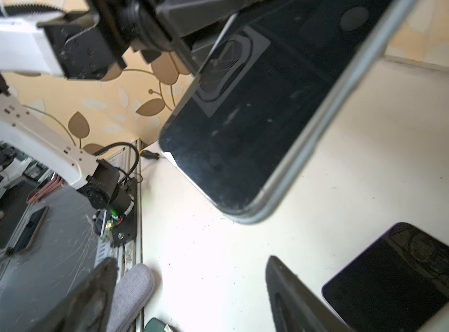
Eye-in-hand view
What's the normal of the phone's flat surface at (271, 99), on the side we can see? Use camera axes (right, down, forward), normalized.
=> (-0.43, -0.36, -0.83)
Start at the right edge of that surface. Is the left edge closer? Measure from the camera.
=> Nope.
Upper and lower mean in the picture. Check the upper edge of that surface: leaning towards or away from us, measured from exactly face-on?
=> Away.
